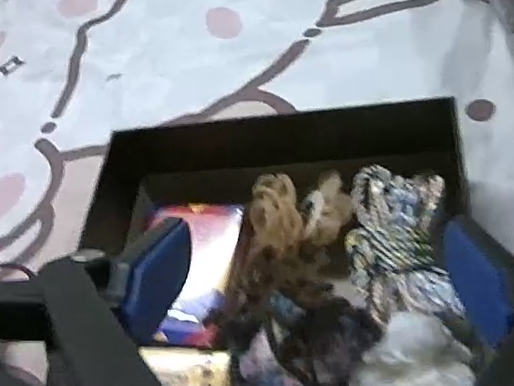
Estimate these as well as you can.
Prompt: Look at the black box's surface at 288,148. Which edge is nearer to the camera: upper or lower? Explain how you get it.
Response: Normal (right, down, forward): [-0.12, 0.81, -0.58]
Result: upper

